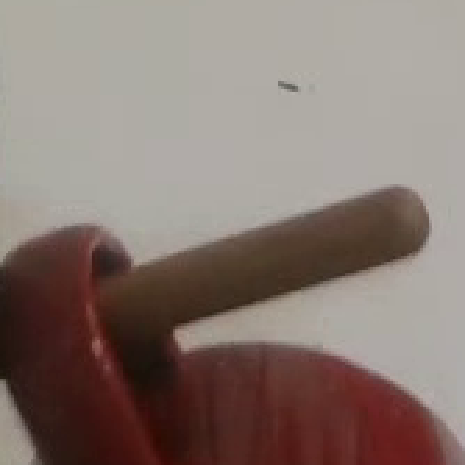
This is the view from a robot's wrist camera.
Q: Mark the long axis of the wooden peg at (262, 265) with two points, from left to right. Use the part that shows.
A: (99, 316) and (427, 212)
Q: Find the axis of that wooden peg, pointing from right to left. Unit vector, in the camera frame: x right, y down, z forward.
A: (-0.90, 0.29, 0.33)
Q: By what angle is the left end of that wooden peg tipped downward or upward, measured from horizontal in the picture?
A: 18° downward.
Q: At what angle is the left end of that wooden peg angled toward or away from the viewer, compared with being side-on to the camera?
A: 19° away from the viewer.
